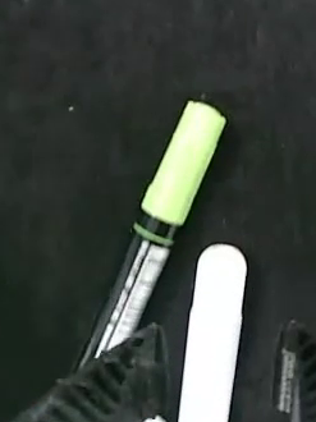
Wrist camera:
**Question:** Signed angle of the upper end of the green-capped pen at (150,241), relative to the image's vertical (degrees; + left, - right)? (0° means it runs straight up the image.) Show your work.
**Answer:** Ends: upper (209,105); lower (91,376)
Result: -24

